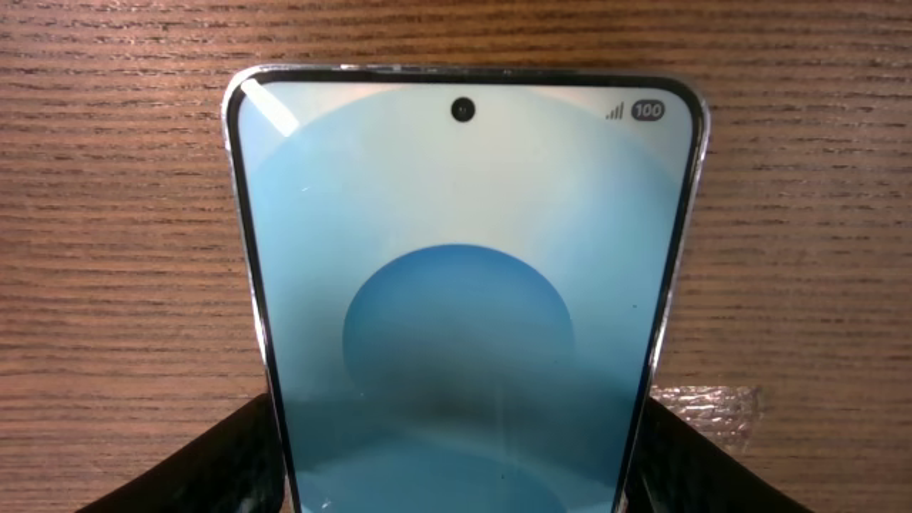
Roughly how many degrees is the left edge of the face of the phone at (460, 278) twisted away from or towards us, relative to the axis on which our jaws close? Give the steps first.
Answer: Normal (right, down, forward): x=0.01, y=0.33, z=-0.94
Line between the fingertips: x=1.00, y=0.01, z=0.00
Result: Towards by 1 degree
